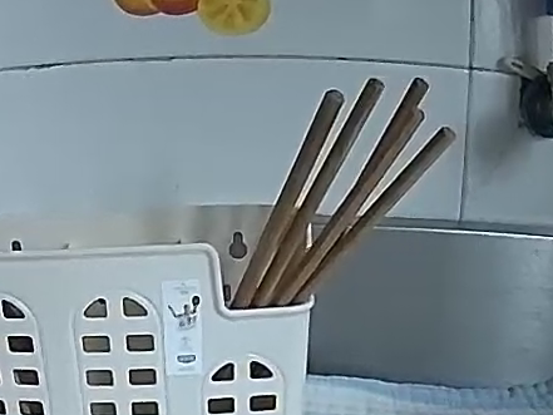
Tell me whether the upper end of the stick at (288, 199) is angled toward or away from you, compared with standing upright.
Toward me
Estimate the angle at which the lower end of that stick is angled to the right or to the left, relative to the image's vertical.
To the left by 24°
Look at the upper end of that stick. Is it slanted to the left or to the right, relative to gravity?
To the right
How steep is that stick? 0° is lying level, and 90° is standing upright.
63°
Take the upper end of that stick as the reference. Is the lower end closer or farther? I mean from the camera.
Farther
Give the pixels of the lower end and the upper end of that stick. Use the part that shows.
(239, 308) and (337, 90)
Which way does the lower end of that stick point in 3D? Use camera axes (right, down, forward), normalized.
[-0.34, 0.78, 0.52]
